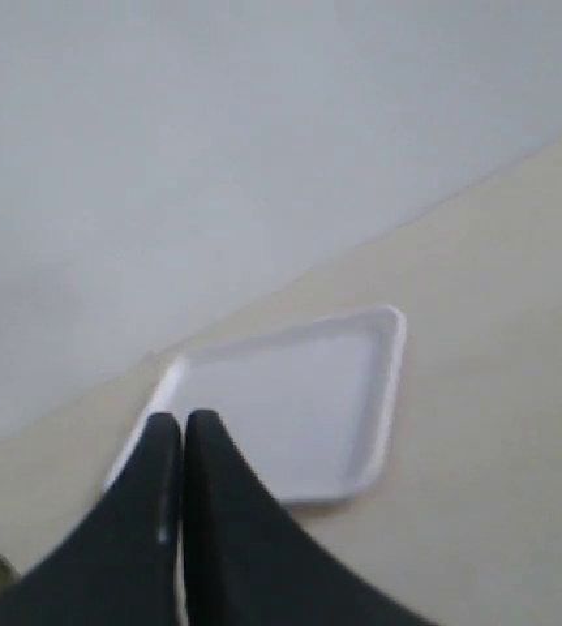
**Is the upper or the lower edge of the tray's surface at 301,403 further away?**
the upper edge

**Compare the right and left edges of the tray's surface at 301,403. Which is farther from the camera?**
the left edge

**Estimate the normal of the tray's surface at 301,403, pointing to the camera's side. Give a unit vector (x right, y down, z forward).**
[-0.46, -0.76, -0.46]

